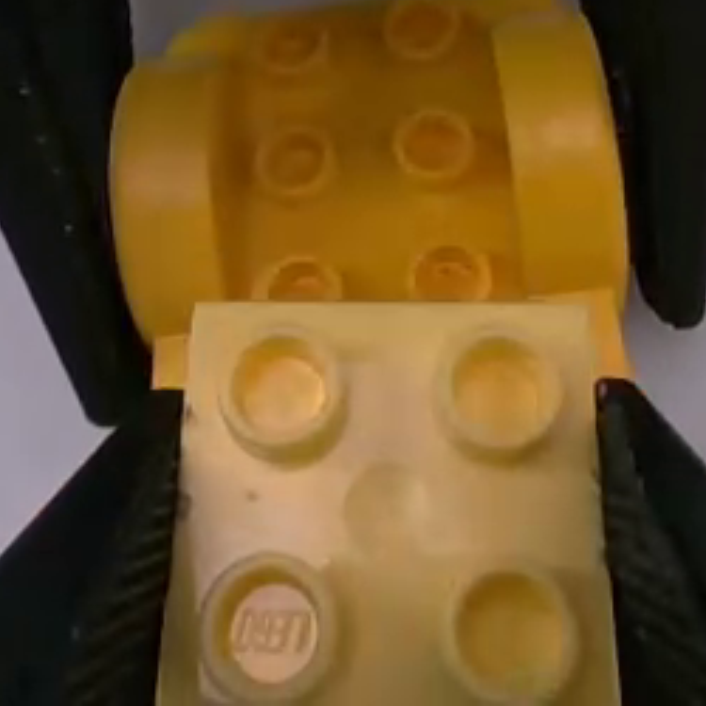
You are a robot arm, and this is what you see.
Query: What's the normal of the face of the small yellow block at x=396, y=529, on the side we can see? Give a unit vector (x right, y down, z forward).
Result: x=-0.02, y=-0.19, z=-0.98
